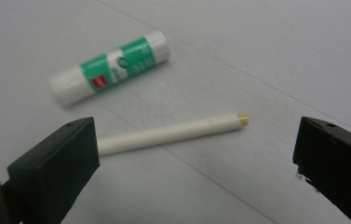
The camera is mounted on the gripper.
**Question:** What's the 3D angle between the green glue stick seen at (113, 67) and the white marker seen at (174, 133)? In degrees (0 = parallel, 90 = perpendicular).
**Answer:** 17°

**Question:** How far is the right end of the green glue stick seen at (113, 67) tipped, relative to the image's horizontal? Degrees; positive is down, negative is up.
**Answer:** -25

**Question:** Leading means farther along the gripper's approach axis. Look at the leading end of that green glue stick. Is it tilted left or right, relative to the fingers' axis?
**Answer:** right

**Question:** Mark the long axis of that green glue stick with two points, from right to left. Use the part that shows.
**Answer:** (167, 43) and (55, 94)

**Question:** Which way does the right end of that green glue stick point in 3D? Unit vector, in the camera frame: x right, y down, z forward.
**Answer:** x=0.89, y=-0.45, z=0.12

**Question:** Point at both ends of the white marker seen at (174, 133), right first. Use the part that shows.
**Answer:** (248, 119) and (98, 148)

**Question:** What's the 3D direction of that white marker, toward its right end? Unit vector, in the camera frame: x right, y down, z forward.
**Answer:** x=0.98, y=-0.19, z=0.00

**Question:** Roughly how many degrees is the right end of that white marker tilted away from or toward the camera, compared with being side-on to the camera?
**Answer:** toward by 2°

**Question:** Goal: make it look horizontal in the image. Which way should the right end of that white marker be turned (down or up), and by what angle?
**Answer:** turn it down by 11°

